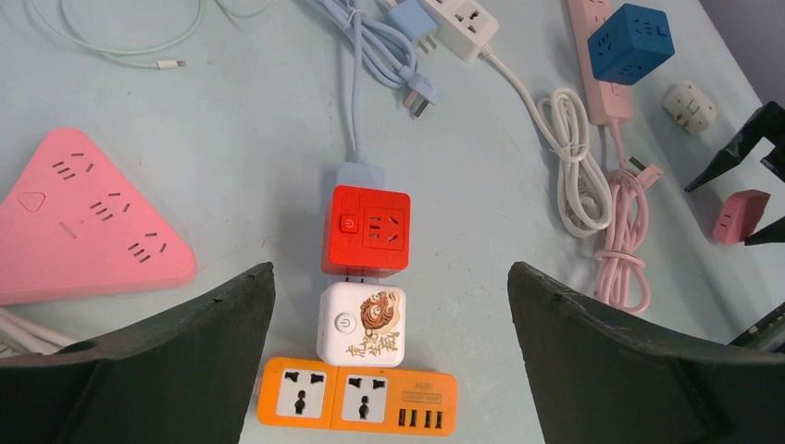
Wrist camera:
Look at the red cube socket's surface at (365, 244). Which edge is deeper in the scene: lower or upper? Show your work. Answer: Normal (right, down, forward): x=0.25, y=-0.24, z=-0.94
Result: Upper.
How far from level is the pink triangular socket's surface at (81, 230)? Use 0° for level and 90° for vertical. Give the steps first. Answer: Normal (right, down, forward): x=0.37, y=-0.35, z=-0.86
Up: x=0.25, y=-0.25, z=-0.93
Result: 10°.
